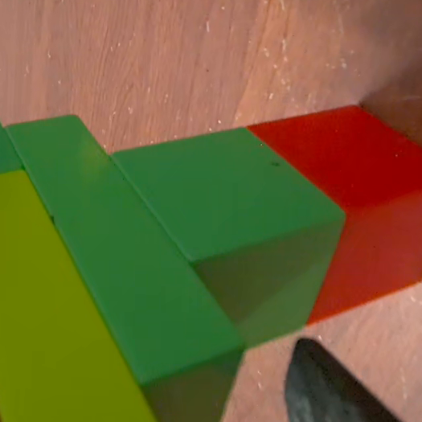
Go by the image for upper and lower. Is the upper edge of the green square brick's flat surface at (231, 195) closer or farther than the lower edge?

Farther

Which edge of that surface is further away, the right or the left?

Right

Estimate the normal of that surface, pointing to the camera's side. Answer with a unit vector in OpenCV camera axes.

(0.20, -0.78, -0.59)

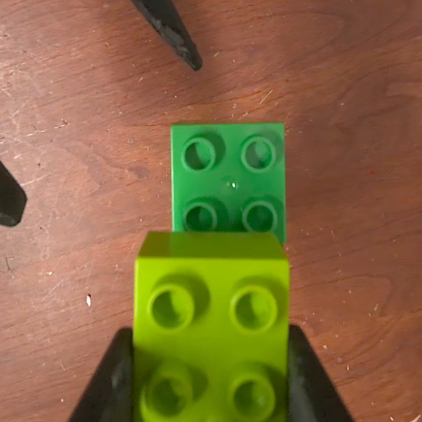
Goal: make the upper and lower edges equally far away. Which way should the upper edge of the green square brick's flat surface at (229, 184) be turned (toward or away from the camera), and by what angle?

Turn it 3 degrees away from the camera

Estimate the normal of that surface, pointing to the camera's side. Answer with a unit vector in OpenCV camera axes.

(0.09, 0.12, -0.99)

